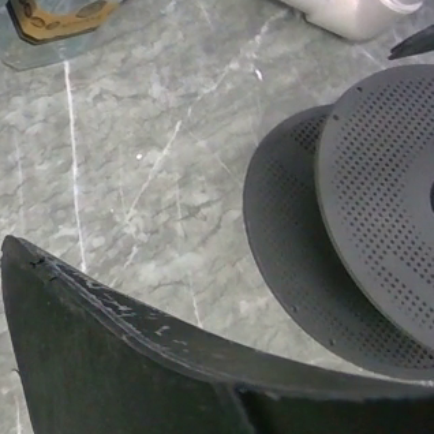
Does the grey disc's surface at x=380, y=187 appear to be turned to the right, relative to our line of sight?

yep

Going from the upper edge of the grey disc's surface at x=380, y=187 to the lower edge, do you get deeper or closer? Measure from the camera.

closer

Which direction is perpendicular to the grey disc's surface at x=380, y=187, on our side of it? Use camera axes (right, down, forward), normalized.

[0.58, -0.25, -0.78]

